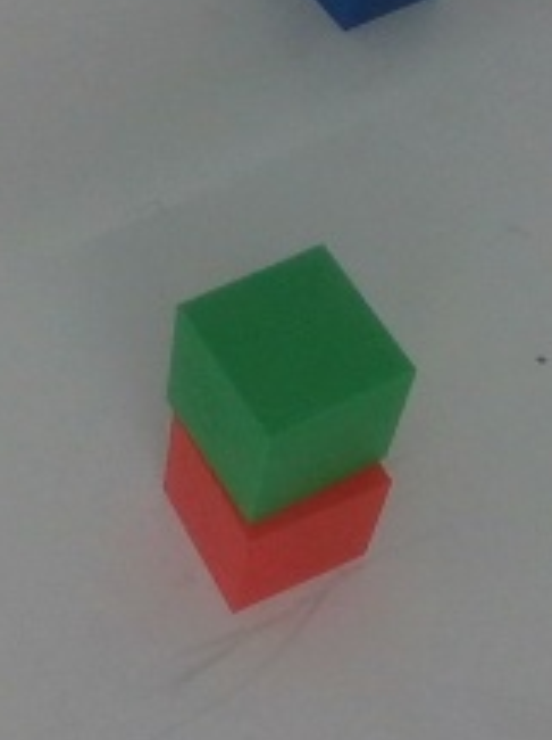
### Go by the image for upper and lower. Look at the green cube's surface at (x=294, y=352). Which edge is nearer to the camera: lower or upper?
Lower

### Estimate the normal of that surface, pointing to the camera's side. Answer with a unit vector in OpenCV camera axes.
(0.08, -0.49, -0.87)

